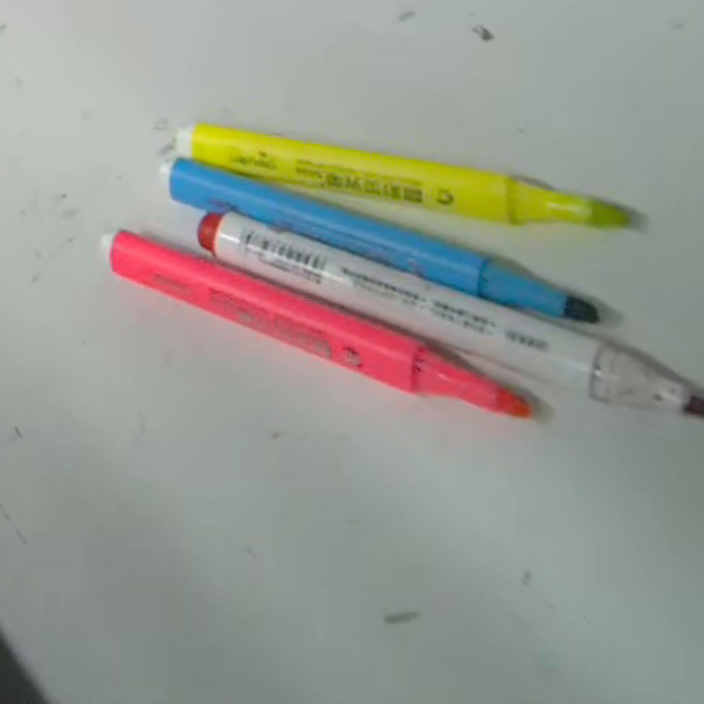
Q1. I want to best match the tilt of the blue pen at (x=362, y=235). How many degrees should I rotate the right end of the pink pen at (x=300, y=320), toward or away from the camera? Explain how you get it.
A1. Ends: right (x=532, y=413); left (x=110, y=245)
Axis, left to right (right, down, forward): (0.92, 0.31, -0.25)
Other ends: right (x=600, y=315); left (x=167, y=170)
Other axis, left to right: (0.91, 0.31, -0.26)
Result: 0°.

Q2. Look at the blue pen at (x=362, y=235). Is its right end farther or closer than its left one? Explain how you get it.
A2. Ends: right (x=600, y=315); left (x=167, y=170)
Axis, left to right (right, down, forward): (0.91, 0.31, -0.26)
Result: Closer.

